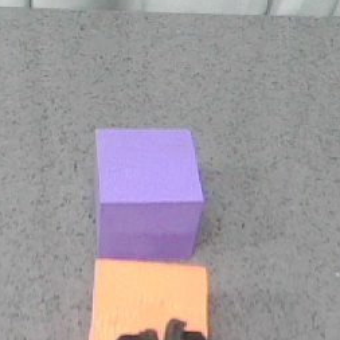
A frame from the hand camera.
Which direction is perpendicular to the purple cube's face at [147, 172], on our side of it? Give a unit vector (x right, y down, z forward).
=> x=0.09, y=-0.67, z=-0.74
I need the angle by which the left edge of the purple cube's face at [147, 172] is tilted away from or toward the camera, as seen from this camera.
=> toward by 5 degrees
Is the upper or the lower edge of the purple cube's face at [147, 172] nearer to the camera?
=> lower
